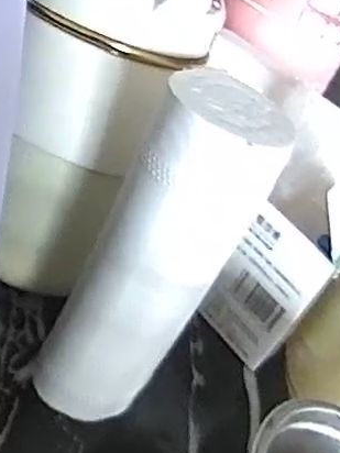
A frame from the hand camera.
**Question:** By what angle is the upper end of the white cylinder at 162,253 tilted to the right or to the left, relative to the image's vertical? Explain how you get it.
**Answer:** Ends: upper 246,84; lower 64,416
Result: To the right by 29 degrees.

